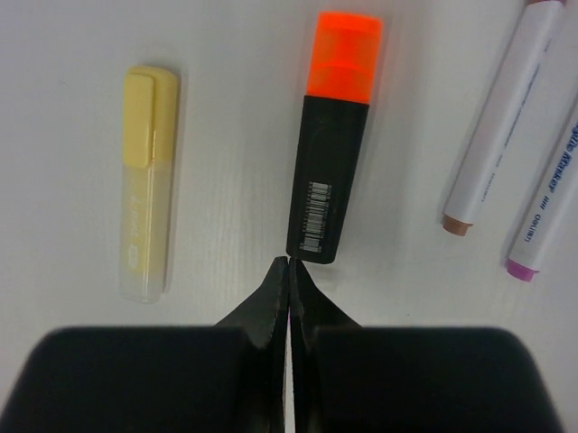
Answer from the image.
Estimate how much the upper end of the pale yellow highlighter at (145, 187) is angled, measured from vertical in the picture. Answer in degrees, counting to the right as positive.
2

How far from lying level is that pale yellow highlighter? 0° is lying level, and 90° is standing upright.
1°.

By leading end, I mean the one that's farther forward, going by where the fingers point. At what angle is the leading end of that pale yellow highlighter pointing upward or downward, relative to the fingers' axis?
Upward by 57°.

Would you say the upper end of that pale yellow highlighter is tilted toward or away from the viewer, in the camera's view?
Toward the viewer.

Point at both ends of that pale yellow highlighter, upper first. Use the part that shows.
(150, 66) and (142, 303)

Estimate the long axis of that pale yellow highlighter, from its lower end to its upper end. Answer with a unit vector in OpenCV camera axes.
x=0.15, y=-0.95, z=-0.28

